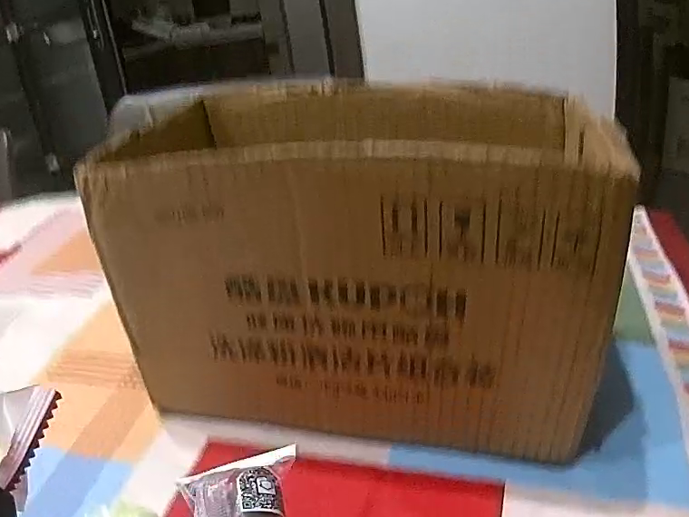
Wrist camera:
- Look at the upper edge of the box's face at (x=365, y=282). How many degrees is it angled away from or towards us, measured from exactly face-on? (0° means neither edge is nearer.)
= 32° towards
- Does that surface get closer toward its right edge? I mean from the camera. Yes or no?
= Yes
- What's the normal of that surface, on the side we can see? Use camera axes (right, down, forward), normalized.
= [-0.22, 0.48, -0.85]
